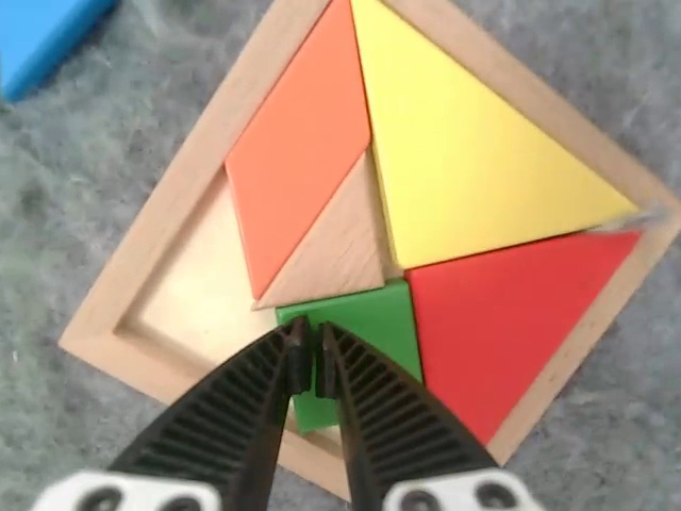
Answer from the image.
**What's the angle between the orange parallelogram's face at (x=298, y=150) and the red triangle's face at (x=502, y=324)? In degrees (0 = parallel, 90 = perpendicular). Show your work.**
Normal (right, down, forward): x=0.10, y=0.19, z=-0.98
Other normal: x=0.12, y=0.21, z=-0.97
Result: 2 deg

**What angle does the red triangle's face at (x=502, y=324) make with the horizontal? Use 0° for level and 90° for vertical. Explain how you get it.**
Normal (right, down, forward): x=0.12, y=0.21, z=-0.97
Up: x=0.12, y=0.18, z=-0.98
Result: 2 deg

